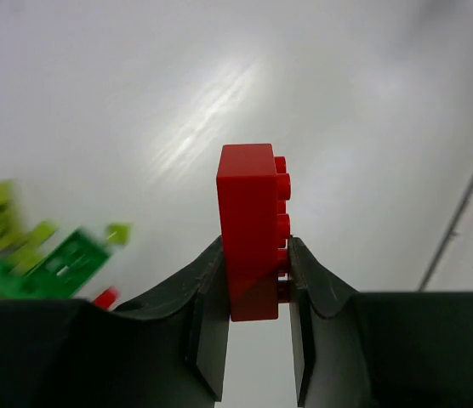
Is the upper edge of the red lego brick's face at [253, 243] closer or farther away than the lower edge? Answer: Closer
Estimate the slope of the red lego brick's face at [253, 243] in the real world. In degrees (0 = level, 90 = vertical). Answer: 36°
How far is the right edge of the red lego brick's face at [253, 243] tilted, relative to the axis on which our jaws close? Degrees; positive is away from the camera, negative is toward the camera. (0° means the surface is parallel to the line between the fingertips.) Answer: 4
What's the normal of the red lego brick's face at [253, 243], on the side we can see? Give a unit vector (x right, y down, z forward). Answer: x=-0.02, y=0.47, z=-0.88
